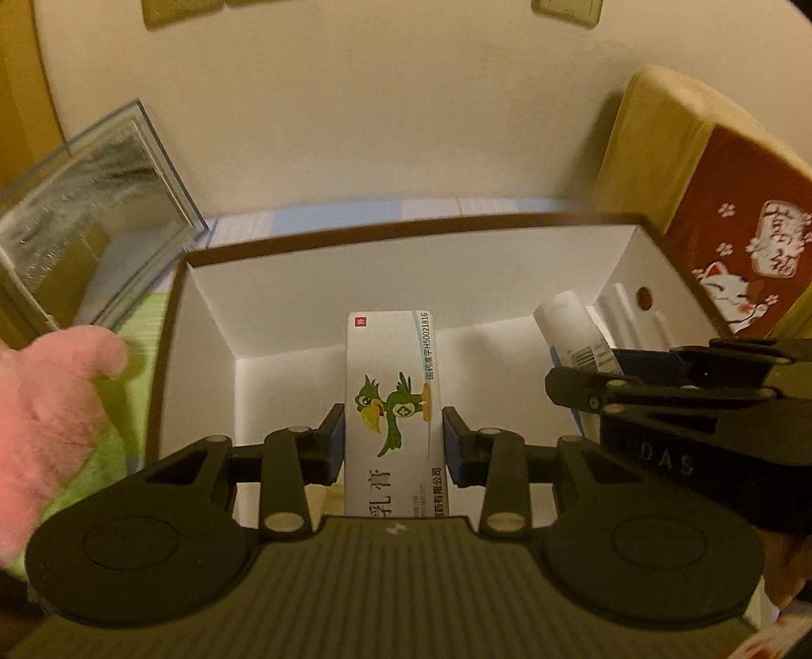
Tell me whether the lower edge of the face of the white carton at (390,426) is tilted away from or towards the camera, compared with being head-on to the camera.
towards the camera
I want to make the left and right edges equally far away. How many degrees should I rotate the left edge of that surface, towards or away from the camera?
turn it 1 deg away from the camera
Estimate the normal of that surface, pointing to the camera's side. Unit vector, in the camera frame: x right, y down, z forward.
(0.05, -0.49, -0.87)
